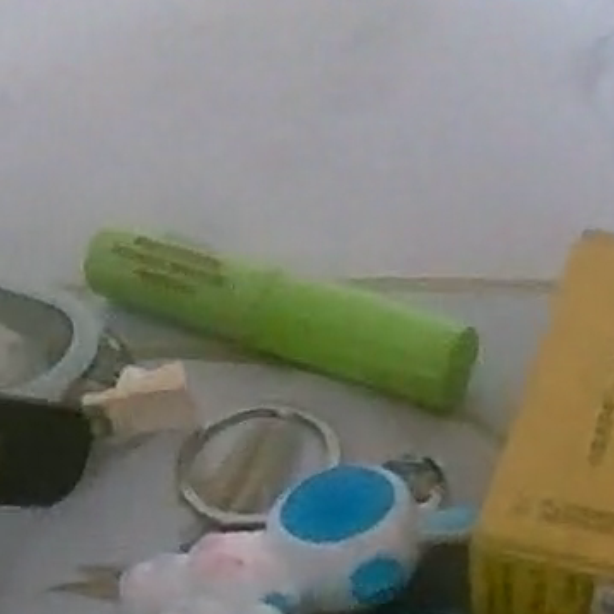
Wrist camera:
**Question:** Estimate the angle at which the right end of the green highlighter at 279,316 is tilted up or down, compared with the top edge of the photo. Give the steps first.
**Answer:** Ends: right 473,379; left 83,259
Result: down by 17 degrees

